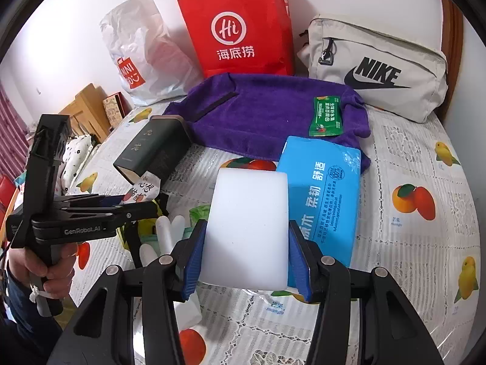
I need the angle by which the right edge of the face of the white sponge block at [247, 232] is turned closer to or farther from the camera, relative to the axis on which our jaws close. 1 degree closer
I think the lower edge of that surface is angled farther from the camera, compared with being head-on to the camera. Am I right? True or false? false
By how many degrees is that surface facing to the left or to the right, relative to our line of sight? 1 degree left
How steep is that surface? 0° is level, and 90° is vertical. 11 degrees
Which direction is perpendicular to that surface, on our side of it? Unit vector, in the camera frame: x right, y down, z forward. (-0.03, -0.51, -0.86)
